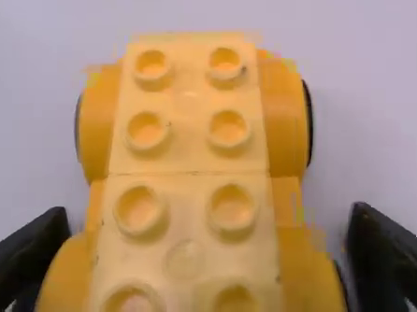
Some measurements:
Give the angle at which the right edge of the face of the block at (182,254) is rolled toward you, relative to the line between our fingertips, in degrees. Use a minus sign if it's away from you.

2

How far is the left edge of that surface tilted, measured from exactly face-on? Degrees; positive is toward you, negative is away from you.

-6

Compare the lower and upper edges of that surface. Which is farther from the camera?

the upper edge

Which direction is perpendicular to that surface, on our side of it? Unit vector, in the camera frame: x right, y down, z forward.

(-0.04, -0.42, -0.91)

